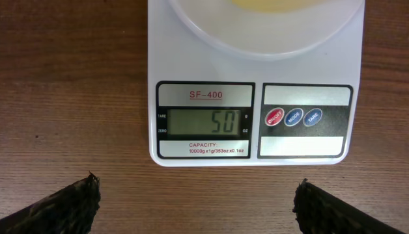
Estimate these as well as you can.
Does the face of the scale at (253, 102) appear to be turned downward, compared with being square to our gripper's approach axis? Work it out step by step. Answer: Normal (right, down, forward): x=0.08, y=0.17, z=-0.98
Fingers: x=-0.01, y=-0.44, z=0.90
Result: No
